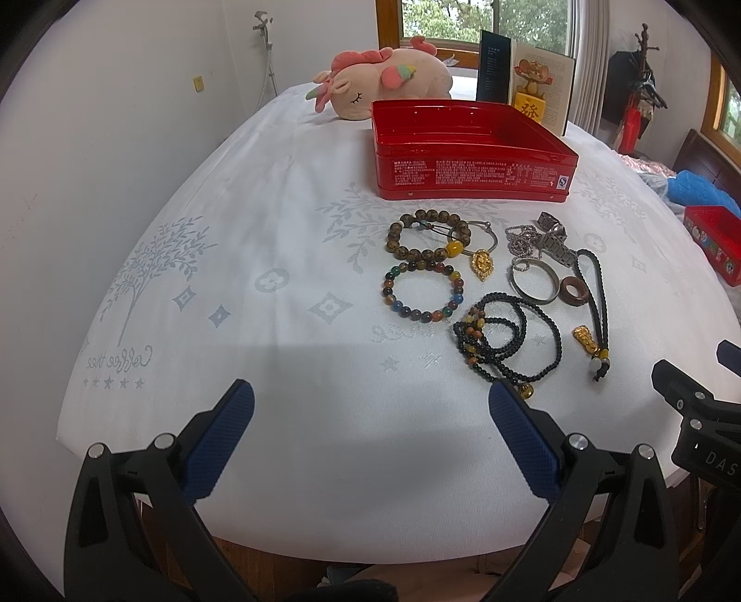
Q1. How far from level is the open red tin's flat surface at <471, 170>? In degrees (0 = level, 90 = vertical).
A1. 88°.

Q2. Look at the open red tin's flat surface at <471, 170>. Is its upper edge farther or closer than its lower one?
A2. Closer.

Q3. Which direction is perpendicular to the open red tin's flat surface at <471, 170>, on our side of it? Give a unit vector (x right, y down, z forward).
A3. [0.02, 0.78, -0.63]

